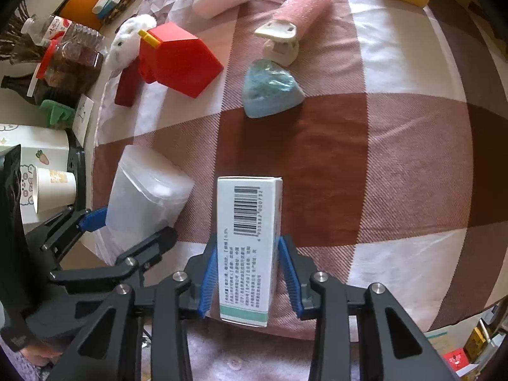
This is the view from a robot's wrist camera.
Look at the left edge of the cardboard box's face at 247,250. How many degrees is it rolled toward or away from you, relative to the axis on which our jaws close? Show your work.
Normal (right, down, forward): (-0.23, 0.03, -0.97)
Line between the fingertips: (1.00, 0.00, 0.03)
Result: 15° away from me
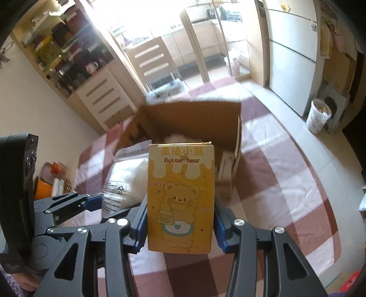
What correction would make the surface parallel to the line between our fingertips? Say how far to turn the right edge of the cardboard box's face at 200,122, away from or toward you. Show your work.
Normal (right, down, forward): (-0.30, 0.83, -0.47)
Line between the fingertips: (1.00, 0.00, 0.02)
Result: Turn it 18° away from me
